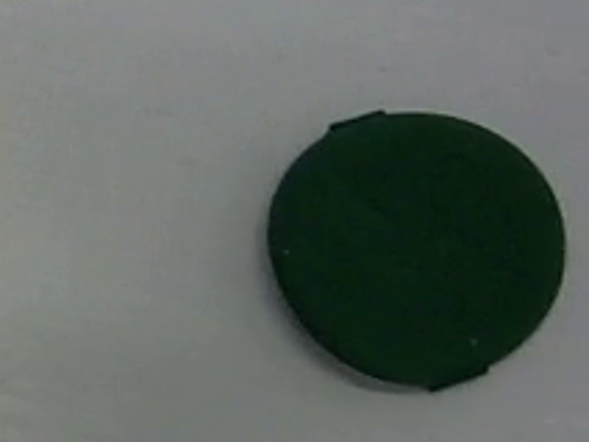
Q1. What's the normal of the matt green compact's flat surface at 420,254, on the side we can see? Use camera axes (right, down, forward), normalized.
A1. x=0.35, y=-0.26, z=-0.90

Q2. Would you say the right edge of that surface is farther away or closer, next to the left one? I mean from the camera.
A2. farther away

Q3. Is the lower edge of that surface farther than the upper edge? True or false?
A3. false

